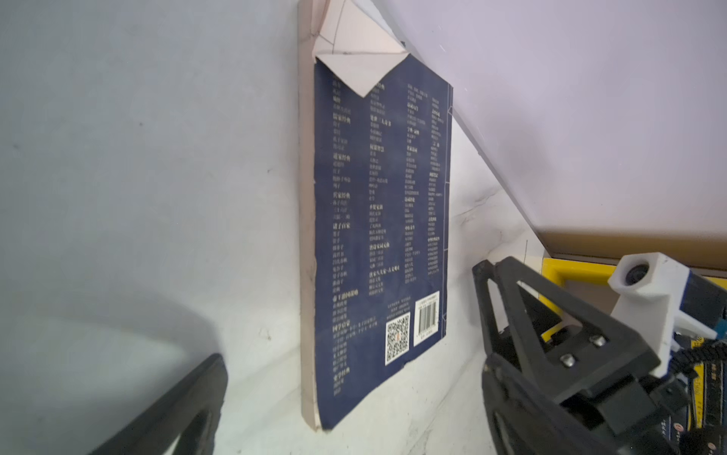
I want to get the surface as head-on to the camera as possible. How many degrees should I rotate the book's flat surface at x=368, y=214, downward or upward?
Turn it 3 degrees upward
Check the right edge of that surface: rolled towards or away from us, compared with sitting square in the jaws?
Away from us
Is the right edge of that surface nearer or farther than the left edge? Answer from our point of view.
Farther
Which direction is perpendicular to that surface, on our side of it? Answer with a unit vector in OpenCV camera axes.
x=0.71, y=0.06, z=-0.70
